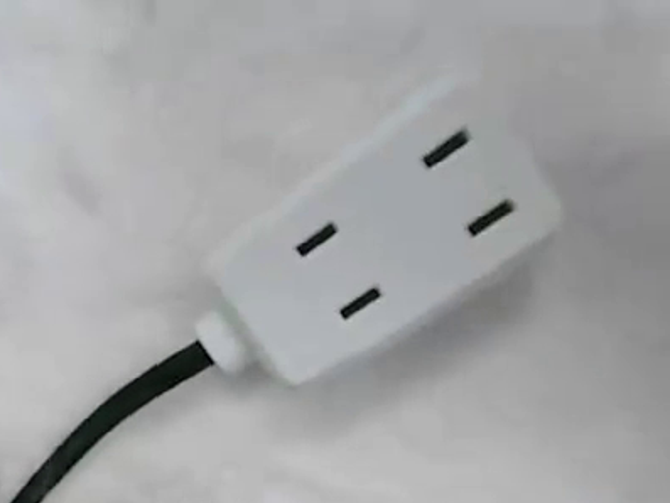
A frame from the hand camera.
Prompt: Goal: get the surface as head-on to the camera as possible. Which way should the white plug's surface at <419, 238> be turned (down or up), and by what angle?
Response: 0°

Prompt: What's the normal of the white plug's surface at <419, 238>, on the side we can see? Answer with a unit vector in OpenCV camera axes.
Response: x=0.02, y=0.02, z=-1.00

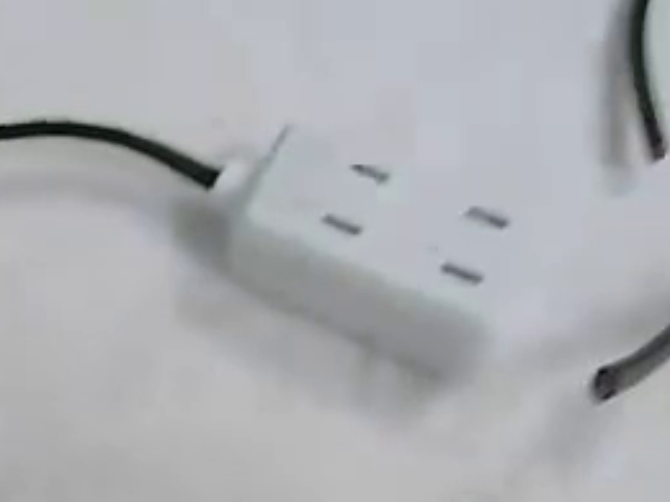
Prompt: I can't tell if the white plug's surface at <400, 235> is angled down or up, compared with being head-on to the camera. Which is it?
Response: Up

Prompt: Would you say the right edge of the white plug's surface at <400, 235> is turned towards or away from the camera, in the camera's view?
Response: Away

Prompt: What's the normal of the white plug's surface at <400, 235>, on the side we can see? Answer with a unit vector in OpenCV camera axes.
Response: x=0.16, y=-0.44, z=-0.88

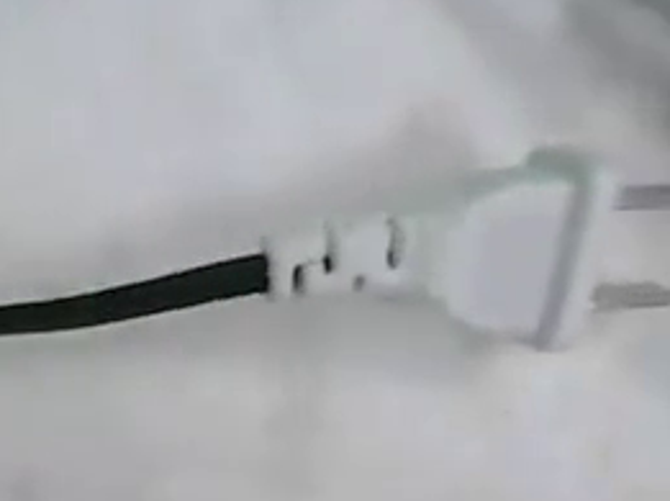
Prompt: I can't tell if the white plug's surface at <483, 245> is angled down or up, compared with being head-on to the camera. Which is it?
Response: Down

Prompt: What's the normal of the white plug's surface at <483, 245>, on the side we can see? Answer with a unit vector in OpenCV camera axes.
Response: x=0.36, y=0.13, z=-0.93

